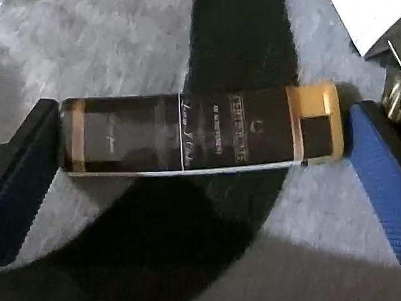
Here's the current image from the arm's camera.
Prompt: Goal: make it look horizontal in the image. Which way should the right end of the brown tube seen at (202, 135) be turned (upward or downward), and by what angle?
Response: turn it 5 deg downward

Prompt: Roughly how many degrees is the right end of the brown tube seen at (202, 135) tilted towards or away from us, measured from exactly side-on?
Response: 1 deg towards us

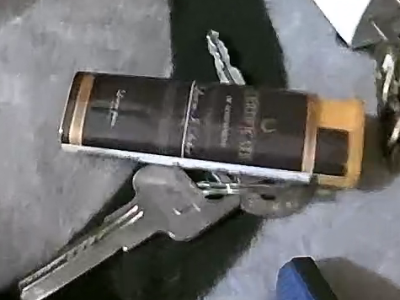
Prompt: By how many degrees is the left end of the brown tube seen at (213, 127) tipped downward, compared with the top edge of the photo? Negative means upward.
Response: -6

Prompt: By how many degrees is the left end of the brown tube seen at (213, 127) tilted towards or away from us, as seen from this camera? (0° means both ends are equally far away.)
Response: 7 deg away from us

